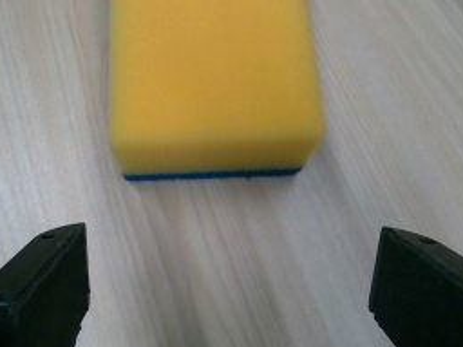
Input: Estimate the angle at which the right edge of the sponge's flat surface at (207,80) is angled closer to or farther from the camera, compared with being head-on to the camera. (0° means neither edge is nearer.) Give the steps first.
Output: Normal (right, down, forward): [0.10, -0.30, -0.95]
Result: farther by 3 degrees
